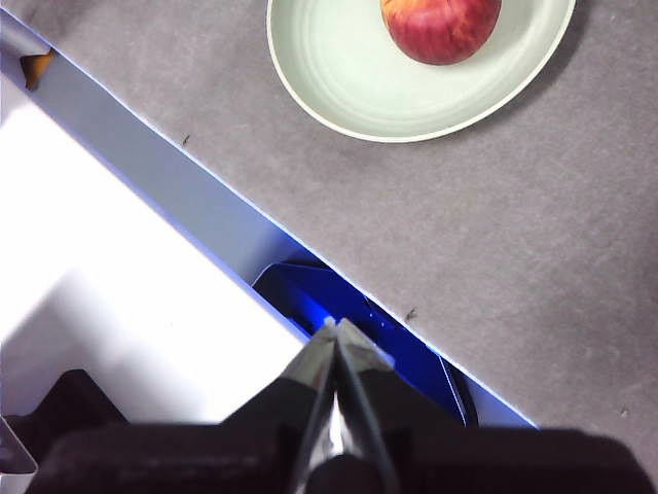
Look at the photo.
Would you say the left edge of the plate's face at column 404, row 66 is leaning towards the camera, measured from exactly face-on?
No.

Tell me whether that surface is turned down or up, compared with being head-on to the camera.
Up.

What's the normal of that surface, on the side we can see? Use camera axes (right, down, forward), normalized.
x=-0.32, y=-0.15, z=-0.94

